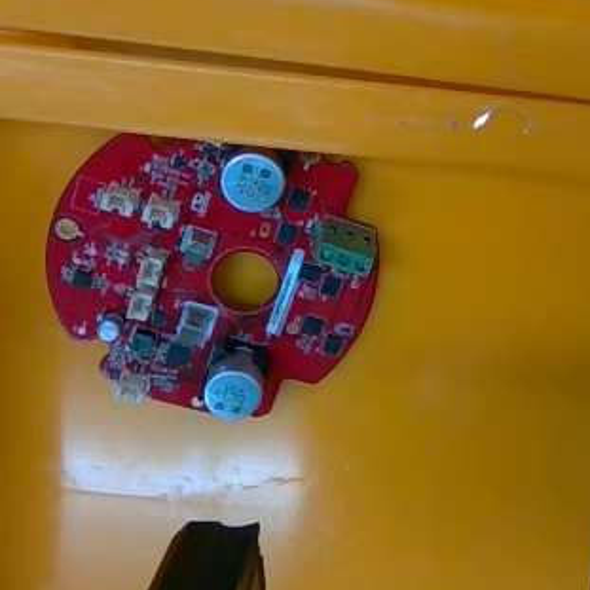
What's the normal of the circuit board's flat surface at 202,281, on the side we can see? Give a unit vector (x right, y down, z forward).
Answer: (-0.03, 0.44, -0.90)
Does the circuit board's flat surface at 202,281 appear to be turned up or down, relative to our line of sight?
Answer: down
